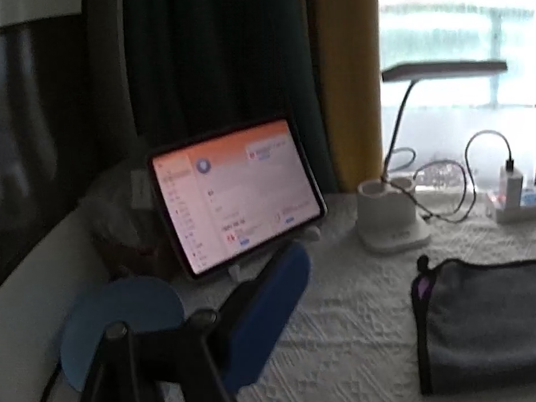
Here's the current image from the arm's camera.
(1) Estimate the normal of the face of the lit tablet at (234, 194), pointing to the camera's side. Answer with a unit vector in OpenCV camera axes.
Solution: (0.38, -0.12, -0.92)
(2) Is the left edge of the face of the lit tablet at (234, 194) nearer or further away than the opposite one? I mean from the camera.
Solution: Nearer
